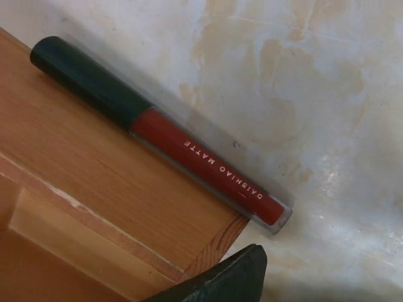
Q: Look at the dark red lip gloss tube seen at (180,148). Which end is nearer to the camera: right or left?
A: the right end
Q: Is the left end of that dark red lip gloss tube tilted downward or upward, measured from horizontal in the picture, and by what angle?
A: upward by 37 degrees
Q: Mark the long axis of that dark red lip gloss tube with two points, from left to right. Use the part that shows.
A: (38,42) and (283,225)
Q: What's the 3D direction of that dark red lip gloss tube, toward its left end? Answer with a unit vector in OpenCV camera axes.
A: [-0.77, -0.62, 0.17]
